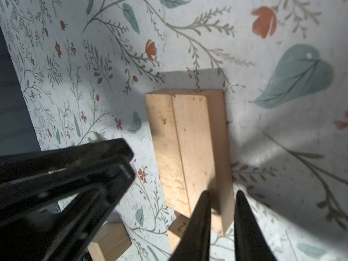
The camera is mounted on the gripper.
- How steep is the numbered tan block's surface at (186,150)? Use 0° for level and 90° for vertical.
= 1 degree
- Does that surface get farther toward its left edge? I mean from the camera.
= yes
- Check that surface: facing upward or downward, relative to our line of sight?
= down
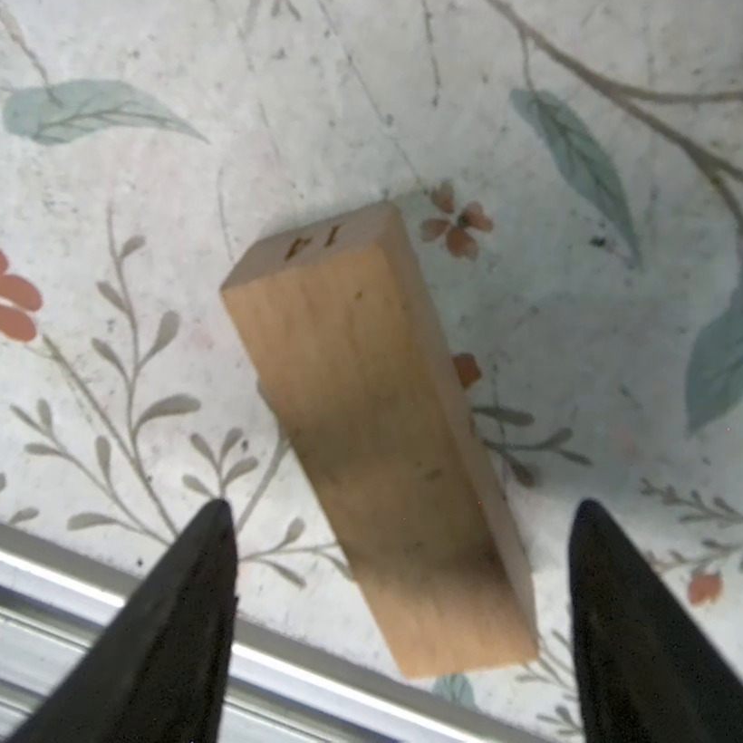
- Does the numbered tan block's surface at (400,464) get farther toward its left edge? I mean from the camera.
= yes
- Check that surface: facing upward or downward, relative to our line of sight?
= down
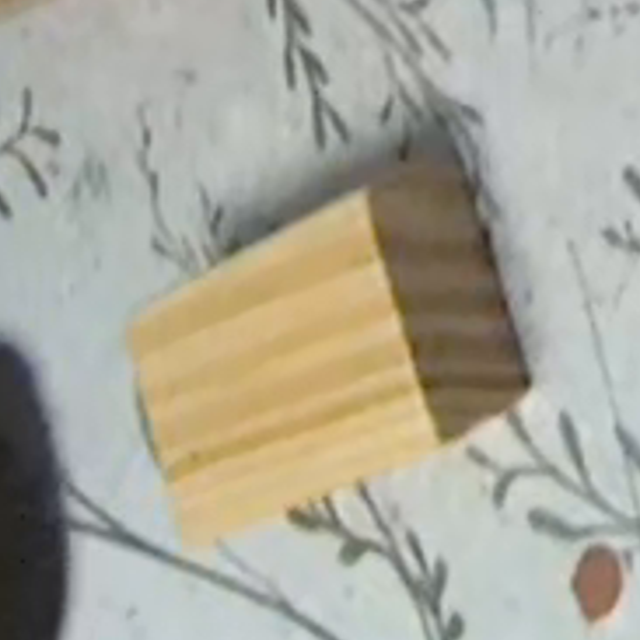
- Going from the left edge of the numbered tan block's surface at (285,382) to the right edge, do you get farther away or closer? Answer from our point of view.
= closer
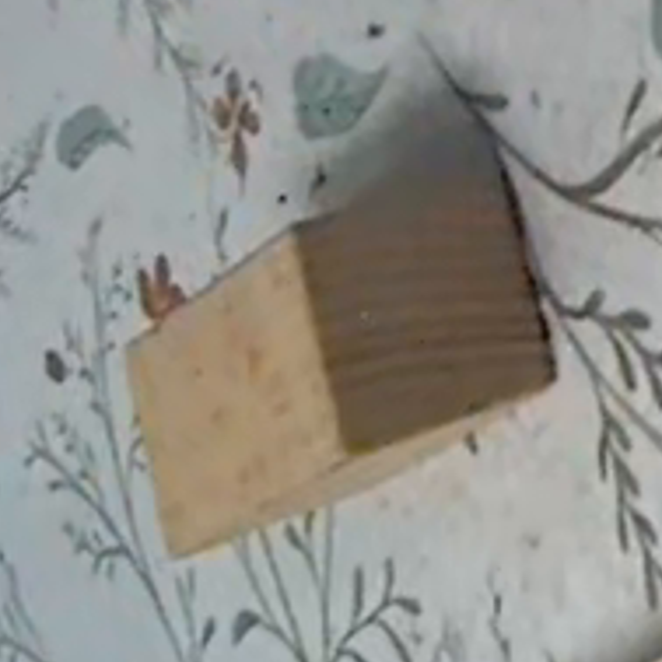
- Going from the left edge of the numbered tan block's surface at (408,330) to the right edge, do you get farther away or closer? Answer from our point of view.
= farther away
